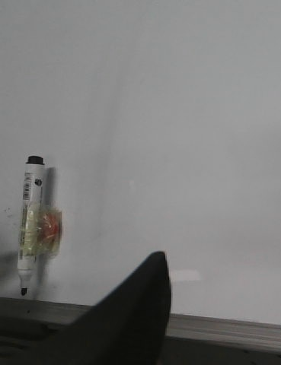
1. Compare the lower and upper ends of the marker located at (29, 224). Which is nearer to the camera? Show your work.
Ends: upper (34, 156); lower (24, 295)
Axis, lower to upper (right, down, forward): (0.09, -0.98, -0.15)
Result: upper
